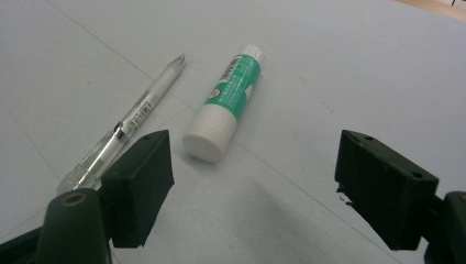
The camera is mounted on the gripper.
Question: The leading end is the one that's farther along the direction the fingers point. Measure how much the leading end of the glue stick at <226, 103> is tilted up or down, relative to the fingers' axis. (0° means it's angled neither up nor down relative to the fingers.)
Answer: up by 36 deg

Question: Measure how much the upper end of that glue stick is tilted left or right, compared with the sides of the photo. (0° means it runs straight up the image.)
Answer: right by 27 deg

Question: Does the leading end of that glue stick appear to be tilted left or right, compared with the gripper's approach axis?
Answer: right

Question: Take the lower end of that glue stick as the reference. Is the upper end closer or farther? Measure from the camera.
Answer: farther

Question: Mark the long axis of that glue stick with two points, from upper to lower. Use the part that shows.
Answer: <255, 46> and <199, 158>

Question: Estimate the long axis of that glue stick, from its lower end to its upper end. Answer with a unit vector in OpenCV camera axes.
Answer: x=0.34, y=-0.76, z=0.55

